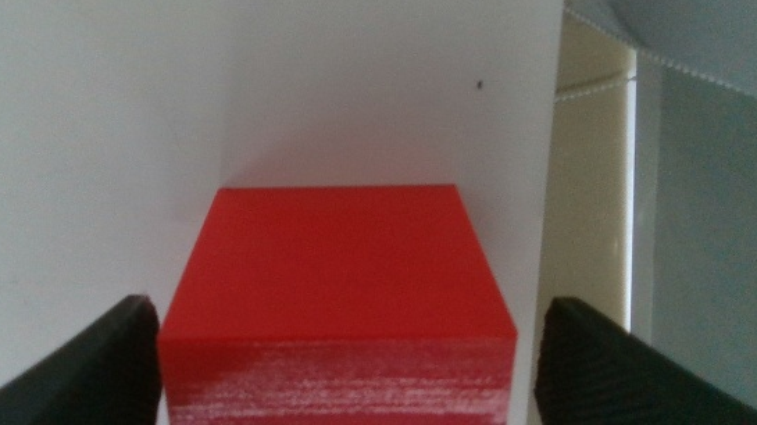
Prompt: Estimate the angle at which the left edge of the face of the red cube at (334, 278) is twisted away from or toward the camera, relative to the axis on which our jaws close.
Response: Away by 2 degrees.

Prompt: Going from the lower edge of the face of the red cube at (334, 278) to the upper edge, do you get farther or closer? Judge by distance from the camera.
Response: Farther.

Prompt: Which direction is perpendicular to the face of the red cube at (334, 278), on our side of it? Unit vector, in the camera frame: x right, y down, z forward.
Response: [0.01, -0.90, -0.44]

